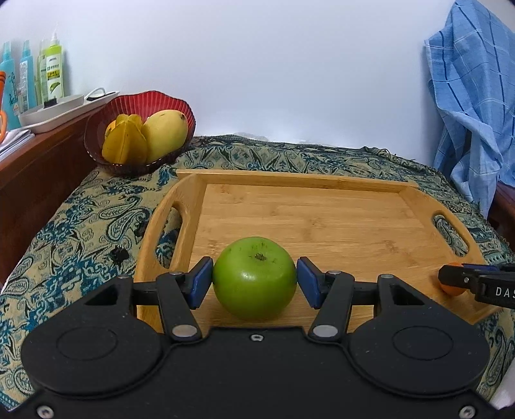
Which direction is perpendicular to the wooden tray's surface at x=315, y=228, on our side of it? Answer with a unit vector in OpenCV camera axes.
(0.07, -0.80, -0.60)

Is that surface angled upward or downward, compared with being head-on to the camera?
up

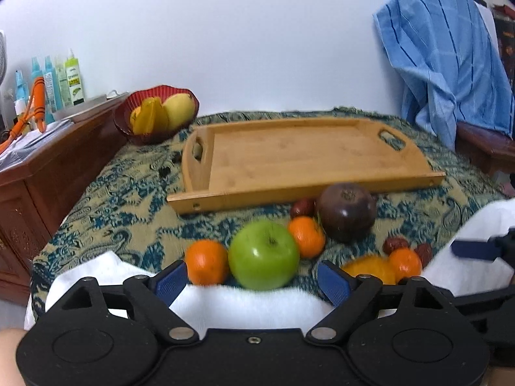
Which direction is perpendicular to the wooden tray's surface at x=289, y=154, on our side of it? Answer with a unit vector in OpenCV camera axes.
(-0.04, -0.83, -0.56)

